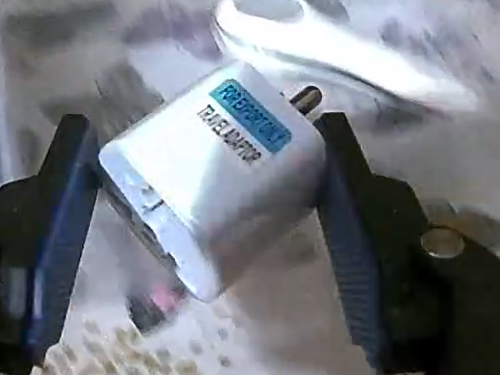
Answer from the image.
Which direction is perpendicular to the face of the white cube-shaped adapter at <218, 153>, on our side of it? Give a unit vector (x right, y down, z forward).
[0.21, -0.25, -0.95]
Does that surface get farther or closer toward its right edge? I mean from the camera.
farther
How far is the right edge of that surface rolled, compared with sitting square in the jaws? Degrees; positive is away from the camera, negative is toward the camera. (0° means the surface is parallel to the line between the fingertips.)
7
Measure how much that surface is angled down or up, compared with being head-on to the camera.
up by 18°
